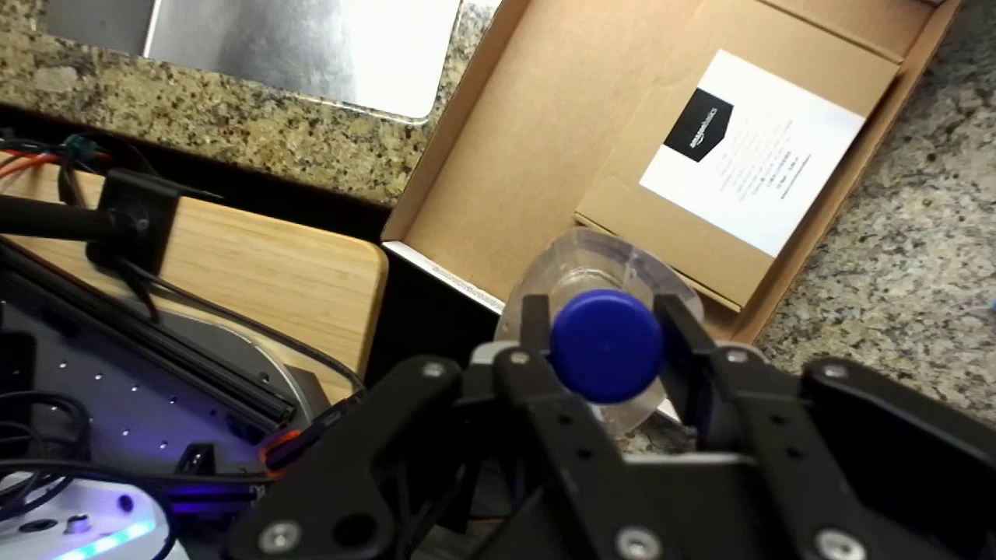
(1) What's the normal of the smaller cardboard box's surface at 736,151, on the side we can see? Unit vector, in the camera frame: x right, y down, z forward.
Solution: [-0.24, -0.01, -0.97]
